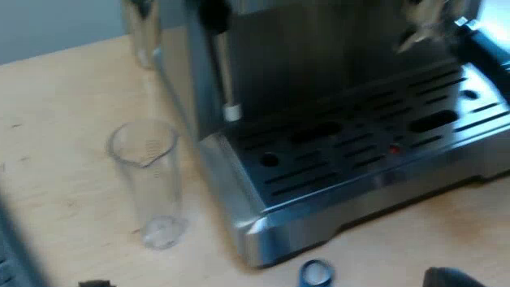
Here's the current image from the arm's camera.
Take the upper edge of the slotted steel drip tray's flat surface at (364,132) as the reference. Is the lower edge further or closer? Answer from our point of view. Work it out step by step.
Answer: Normal (right, down, forward): x=-0.03, y=-0.74, z=-0.67
Result: closer
